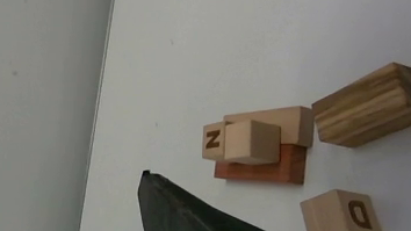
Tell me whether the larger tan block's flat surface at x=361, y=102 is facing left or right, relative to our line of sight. left
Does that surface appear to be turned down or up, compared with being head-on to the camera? up
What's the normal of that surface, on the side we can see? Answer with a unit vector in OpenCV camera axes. [-0.80, -0.19, -0.57]
